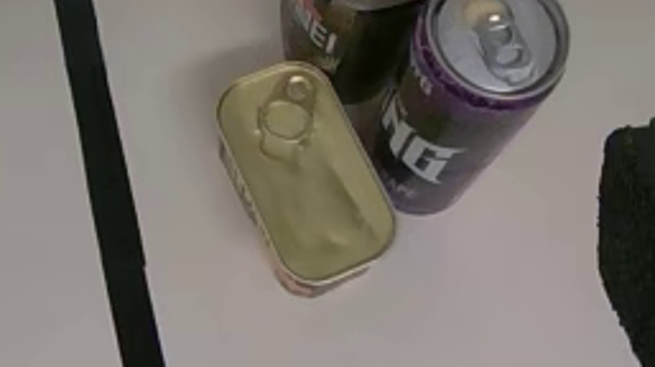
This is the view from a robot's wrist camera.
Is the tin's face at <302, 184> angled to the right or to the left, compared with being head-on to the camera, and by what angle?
2 degrees to the right.
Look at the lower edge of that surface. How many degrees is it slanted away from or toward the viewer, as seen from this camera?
14 degrees toward the viewer.
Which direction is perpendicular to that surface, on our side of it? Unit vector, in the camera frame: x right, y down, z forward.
[0.06, -0.25, -0.97]
